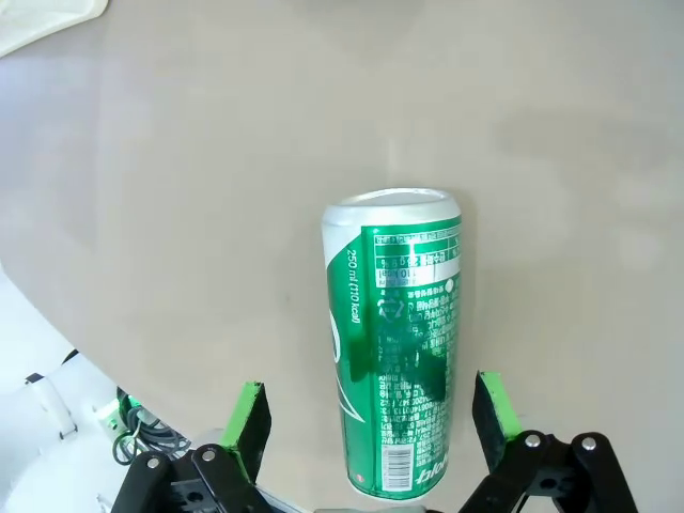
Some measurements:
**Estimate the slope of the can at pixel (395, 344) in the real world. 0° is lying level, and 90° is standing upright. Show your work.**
Ends: upper (390, 189); lower (393, 499)
Axis, lower to upper (right, down, forward): (-0.06, -0.97, -0.22)
Up: (-0.42, 0.26, -0.87)
Result: 2°.

